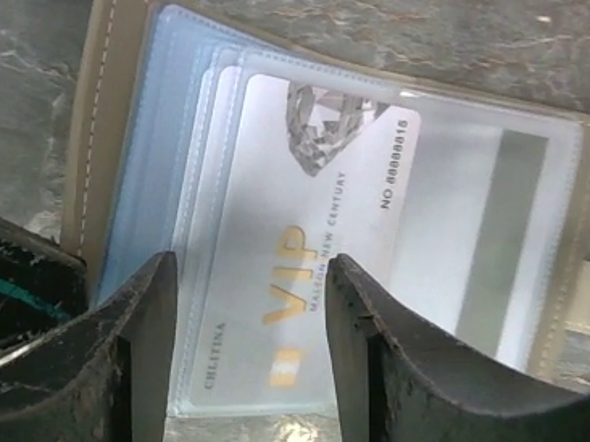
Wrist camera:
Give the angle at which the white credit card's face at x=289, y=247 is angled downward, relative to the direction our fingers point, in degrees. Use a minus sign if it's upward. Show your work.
Normal (right, down, forward): [0.42, 0.29, -0.86]
Fingers: [-0.05, -0.80, 0.60]
Result: -35
